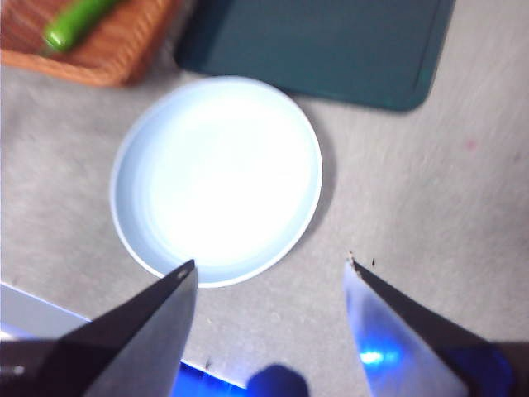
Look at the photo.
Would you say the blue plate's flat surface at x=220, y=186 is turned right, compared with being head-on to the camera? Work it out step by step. Normal (right, down, forward): (-0.22, -0.27, -0.94)
Result: no
